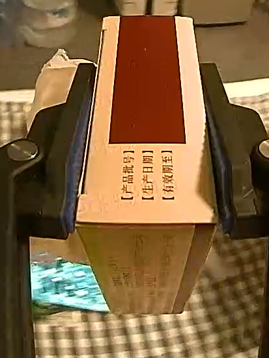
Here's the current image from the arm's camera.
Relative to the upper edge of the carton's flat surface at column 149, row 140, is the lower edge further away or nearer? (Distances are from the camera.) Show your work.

Normal (right, down, forward): (-0.05, -0.49, -0.87)
Result: nearer

